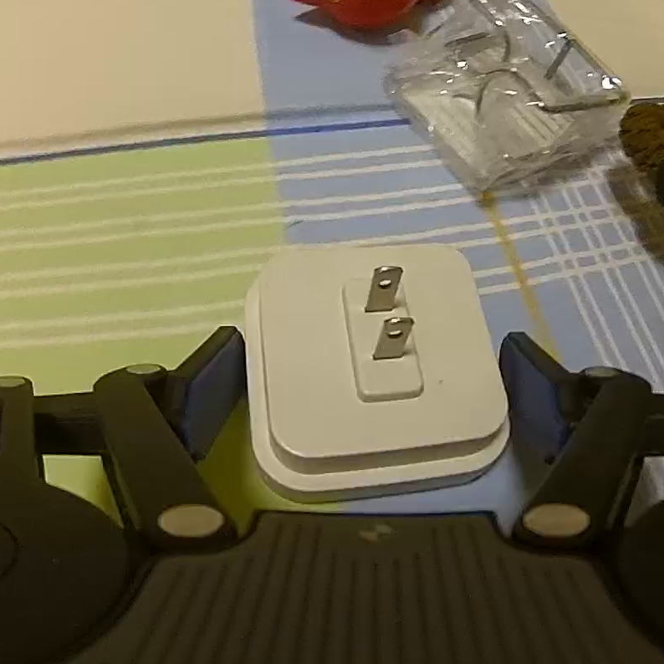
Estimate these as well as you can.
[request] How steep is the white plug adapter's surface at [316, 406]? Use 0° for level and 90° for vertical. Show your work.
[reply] Normal (right, down, forward): (0.05, -0.48, -0.88)
Up: (0.06, -0.42, -0.90)
Result: 4°
